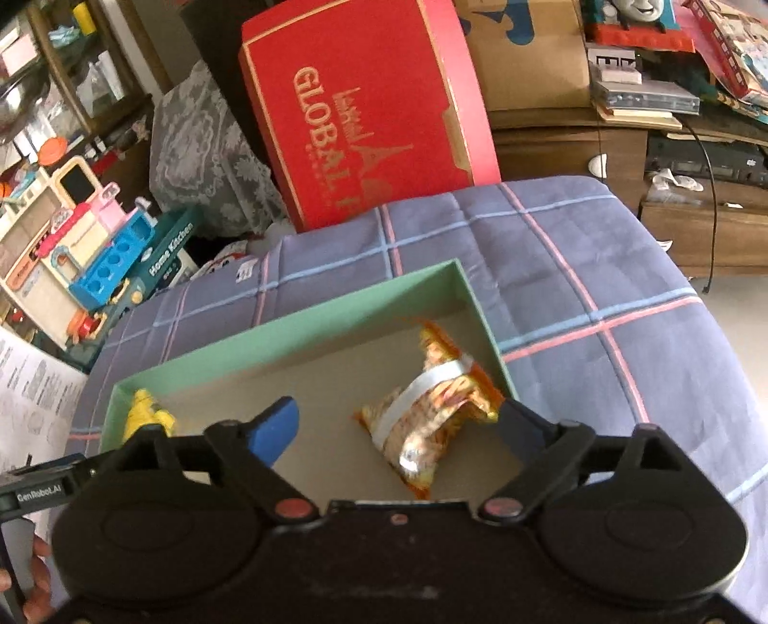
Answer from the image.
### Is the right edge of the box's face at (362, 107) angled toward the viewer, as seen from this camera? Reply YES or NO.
YES

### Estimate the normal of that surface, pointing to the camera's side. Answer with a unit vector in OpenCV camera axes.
(-0.16, 0.53, -0.83)

